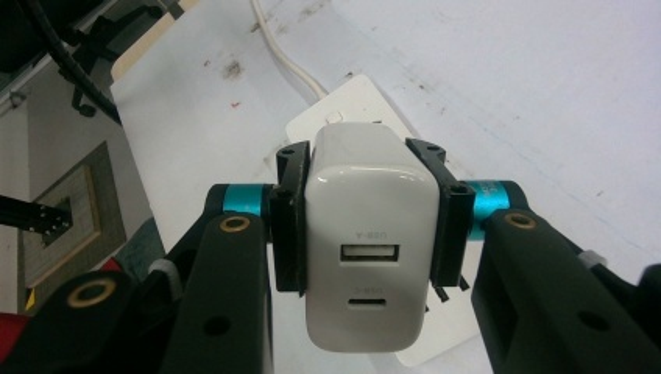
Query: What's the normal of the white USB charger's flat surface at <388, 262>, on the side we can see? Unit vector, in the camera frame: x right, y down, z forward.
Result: [-0.02, 0.33, -0.94]
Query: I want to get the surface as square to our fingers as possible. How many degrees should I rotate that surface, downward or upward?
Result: Turn it up by 2°
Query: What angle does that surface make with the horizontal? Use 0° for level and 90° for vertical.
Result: 46°
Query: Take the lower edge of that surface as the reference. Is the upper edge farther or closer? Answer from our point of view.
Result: Closer
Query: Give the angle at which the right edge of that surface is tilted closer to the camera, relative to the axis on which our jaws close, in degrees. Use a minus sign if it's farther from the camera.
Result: 1
